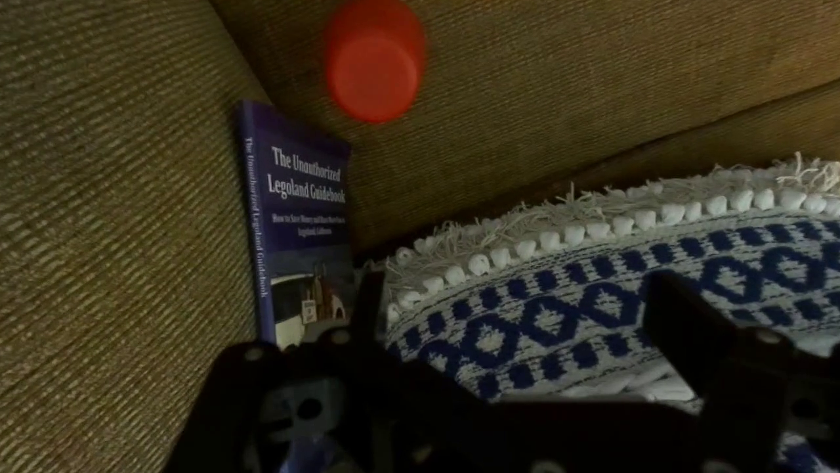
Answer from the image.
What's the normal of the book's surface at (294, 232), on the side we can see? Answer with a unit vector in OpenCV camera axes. [0.98, -0.10, -0.16]
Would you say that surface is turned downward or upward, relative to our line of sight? Upward
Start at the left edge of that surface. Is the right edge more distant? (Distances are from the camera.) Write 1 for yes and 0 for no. 1
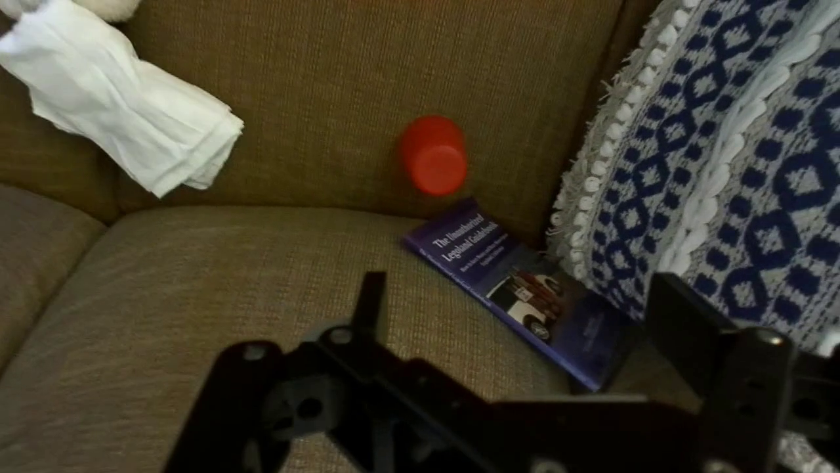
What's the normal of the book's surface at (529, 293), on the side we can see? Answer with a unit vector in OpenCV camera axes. [0.41, -0.76, -0.51]
